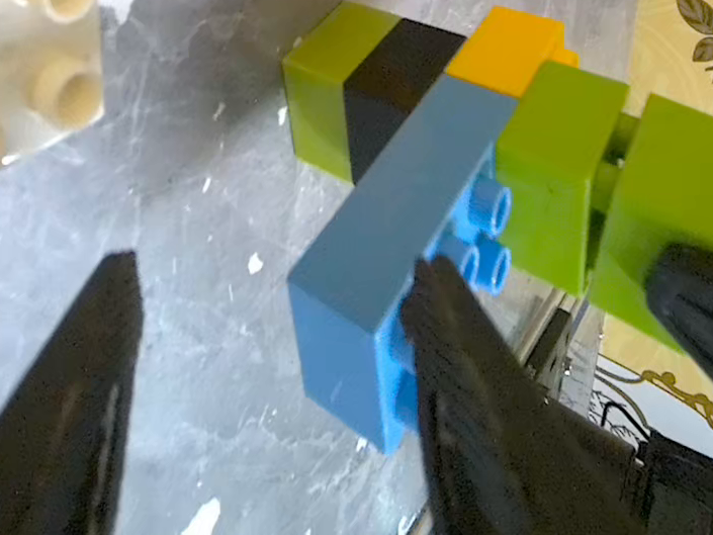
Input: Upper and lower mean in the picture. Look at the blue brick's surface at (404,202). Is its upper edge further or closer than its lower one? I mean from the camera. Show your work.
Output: Normal (right, down, forward): [-0.01, -0.58, -0.81]
Result: Further.
